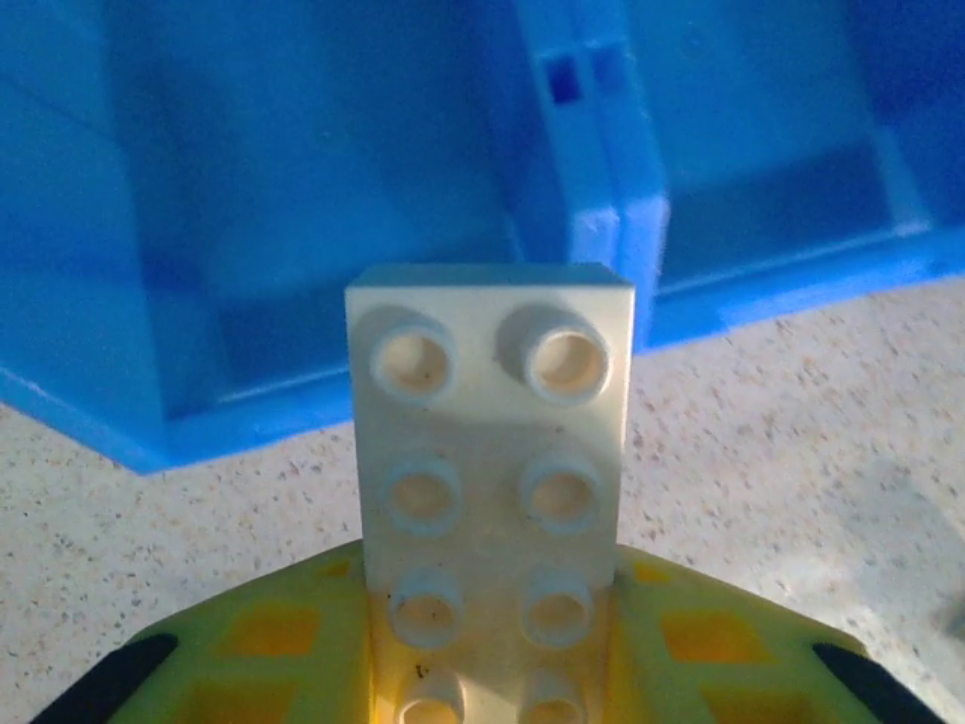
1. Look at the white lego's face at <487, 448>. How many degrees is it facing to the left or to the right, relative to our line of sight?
Right by 2 deg.
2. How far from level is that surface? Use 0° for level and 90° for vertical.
10 deg.
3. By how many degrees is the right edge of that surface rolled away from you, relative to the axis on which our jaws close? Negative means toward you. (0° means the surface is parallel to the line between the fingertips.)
2
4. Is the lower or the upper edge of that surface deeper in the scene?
Lower.
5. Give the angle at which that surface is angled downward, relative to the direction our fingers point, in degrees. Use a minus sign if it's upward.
-15
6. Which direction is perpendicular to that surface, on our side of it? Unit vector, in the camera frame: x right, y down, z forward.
[0.02, 0.21, -0.98]
